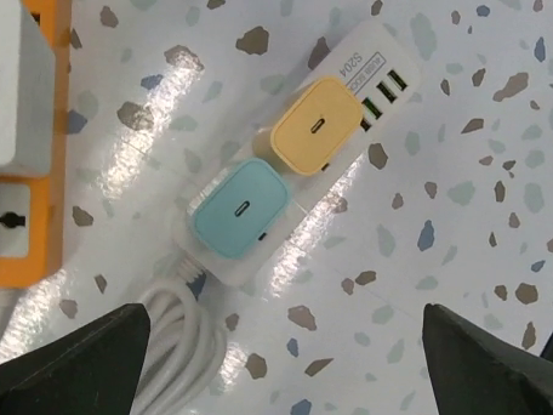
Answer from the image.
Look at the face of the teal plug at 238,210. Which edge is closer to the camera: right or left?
Left
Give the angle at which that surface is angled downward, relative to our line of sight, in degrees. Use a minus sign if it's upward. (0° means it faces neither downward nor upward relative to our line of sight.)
2
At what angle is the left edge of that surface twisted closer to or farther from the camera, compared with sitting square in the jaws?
16° closer
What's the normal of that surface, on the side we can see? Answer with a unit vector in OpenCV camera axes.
(0.22, 0.04, -0.97)
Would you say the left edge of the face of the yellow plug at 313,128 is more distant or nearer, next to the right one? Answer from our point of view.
Nearer
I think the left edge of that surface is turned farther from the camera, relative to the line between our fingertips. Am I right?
Nope
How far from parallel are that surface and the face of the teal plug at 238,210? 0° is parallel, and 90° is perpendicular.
2°
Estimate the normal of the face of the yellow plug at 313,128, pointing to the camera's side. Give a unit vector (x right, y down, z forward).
(0.24, 0.07, -0.97)
